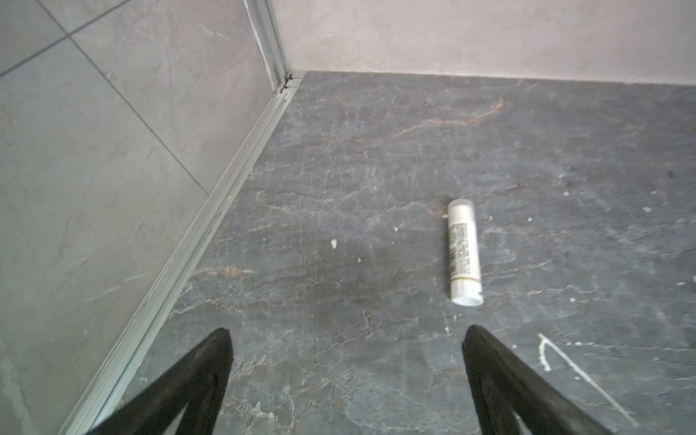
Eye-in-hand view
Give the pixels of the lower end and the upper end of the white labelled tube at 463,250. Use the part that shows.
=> 467,306 and 459,198
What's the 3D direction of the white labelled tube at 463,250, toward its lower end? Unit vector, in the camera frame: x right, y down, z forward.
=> x=-0.18, y=0.85, z=-0.49
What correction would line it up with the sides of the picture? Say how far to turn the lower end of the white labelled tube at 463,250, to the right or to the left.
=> turn it 4 deg to the left
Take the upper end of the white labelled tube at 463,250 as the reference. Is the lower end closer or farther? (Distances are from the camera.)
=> closer
